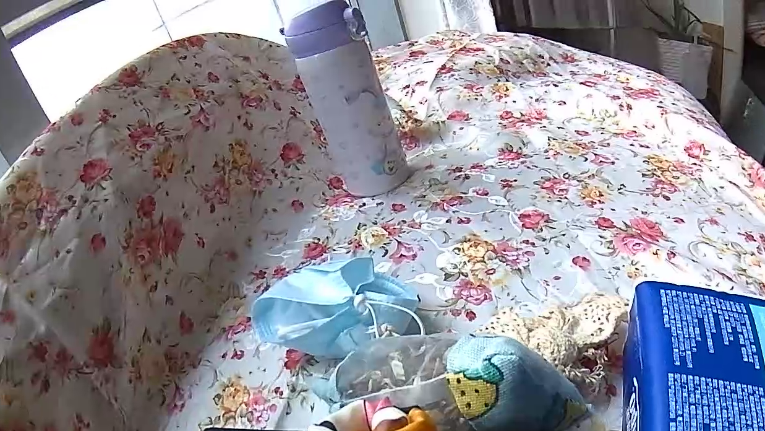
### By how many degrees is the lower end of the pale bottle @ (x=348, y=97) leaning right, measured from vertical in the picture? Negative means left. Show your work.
Ends: lower (x=383, y=194); upper (x=313, y=4)
Result: 20

